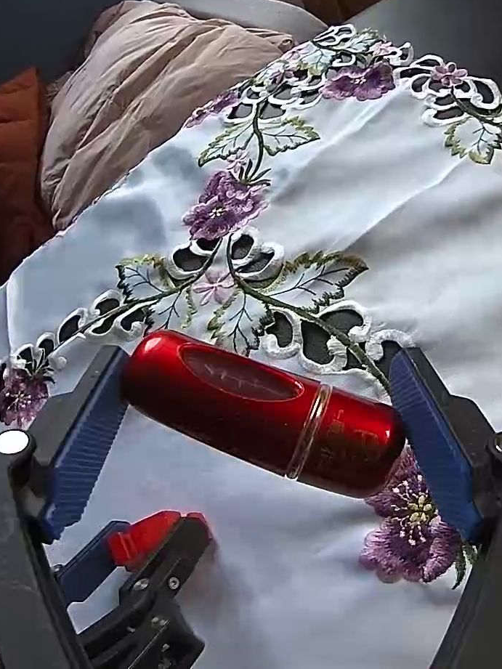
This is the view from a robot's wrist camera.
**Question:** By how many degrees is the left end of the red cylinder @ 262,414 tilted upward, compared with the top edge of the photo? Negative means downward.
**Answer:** 21

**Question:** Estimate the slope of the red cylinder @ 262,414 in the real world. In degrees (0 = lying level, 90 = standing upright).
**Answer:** 23°

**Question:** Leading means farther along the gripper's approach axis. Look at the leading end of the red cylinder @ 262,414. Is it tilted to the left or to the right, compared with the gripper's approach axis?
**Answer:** Left

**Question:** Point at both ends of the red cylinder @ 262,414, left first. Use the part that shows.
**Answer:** 130,357 and 398,461

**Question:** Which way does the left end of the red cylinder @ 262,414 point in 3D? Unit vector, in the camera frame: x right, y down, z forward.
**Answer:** [-0.92, -0.35, 0.17]

